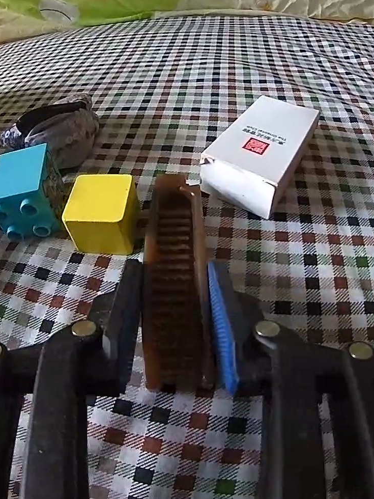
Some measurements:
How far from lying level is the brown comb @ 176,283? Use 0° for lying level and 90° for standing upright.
6 degrees.
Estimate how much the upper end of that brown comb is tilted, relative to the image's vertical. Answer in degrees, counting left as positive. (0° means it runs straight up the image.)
2
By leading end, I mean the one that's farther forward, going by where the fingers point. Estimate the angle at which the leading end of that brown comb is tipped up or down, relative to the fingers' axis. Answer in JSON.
{"direction": "up", "degrees": 36}
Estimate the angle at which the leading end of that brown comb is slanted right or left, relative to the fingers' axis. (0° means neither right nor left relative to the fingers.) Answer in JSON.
{"direction": "left", "degrees": 1}
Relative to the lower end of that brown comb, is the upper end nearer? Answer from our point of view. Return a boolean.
False
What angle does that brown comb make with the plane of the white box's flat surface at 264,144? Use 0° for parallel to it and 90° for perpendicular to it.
6 degrees.
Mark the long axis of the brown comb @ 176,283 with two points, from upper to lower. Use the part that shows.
173,174 and 179,390
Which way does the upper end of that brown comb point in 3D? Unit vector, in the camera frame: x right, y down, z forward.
(-0.05, -0.88, 0.47)
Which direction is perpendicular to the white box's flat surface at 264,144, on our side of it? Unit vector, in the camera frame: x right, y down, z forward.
(-0.05, -0.55, -0.83)
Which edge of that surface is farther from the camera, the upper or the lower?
Upper.
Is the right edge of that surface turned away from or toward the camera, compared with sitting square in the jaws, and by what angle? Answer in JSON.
{"direction": "toward", "degrees": 5}
